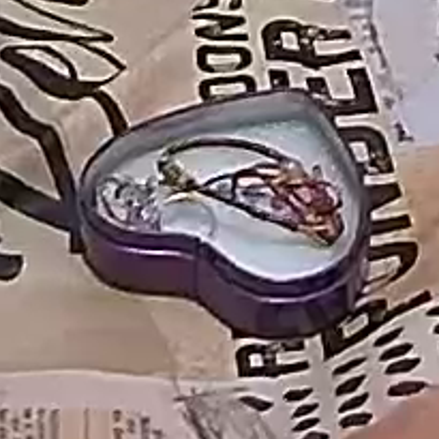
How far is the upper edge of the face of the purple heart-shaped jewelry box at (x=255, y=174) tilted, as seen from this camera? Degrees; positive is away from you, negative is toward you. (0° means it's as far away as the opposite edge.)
46
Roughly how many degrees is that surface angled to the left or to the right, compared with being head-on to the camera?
7° to the right.
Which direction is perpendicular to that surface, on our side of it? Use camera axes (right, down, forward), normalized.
(0.08, -0.69, -0.72)
